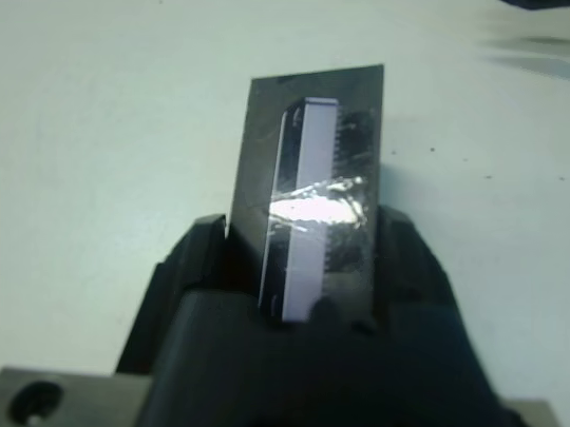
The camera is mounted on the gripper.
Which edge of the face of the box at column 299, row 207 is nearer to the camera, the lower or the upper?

lower

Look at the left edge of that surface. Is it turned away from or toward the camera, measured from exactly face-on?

away

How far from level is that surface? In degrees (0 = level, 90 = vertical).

8°

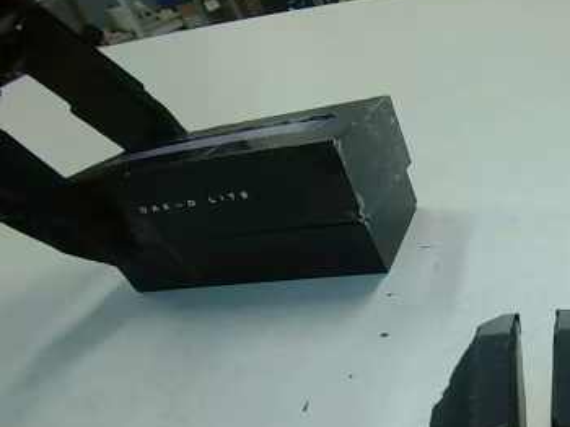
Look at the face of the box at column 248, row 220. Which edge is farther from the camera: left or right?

left

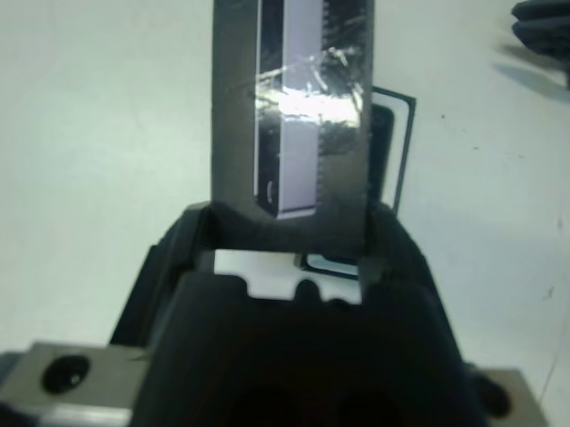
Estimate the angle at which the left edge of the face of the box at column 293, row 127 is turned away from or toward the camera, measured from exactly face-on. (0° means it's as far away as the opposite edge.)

7° away

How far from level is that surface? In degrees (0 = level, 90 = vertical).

18°

